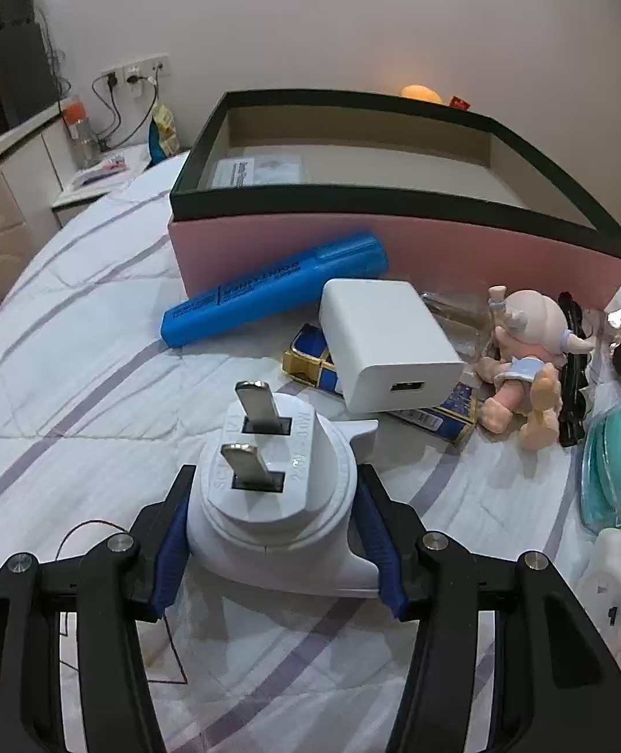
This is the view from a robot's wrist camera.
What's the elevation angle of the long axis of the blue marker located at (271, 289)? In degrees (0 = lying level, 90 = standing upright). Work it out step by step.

Ends: right (383, 246); left (161, 337)
Axis, left to right (right, down, forward): (0.93, -0.35, -0.09)
Up: (0.05, -0.55, -0.83)
Result: 18°

